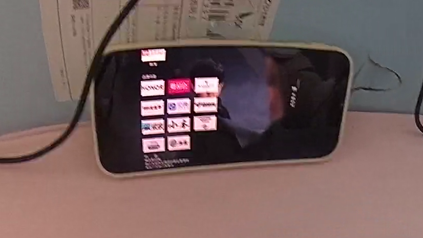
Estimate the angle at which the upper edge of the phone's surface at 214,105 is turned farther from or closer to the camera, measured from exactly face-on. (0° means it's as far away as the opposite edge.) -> 14° closer.
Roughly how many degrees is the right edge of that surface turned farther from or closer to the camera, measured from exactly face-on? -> 7° farther.
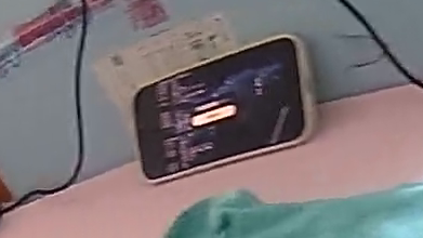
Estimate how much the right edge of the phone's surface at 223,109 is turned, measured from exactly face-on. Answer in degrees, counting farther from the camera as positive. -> -38
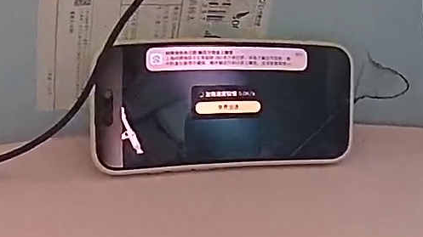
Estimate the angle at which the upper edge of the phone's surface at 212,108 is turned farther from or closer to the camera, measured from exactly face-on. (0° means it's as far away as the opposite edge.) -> 4° farther.
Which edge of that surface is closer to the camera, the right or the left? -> Left.
